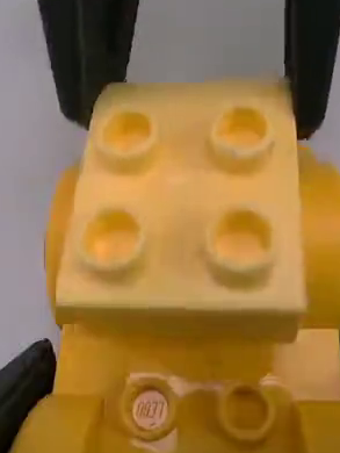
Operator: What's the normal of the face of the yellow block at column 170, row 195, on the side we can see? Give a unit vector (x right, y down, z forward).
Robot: (-0.09, -0.25, -0.96)
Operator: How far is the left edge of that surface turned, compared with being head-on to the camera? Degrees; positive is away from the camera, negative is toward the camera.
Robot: 5
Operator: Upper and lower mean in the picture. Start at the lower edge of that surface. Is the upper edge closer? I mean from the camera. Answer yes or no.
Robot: No.
